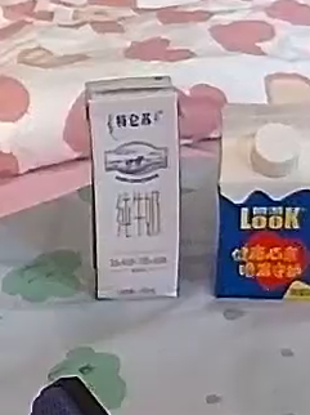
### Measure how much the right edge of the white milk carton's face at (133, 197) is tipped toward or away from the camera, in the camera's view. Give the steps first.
Normal (right, down, forward): (0.10, 0.41, -0.91)
Result: 5° away

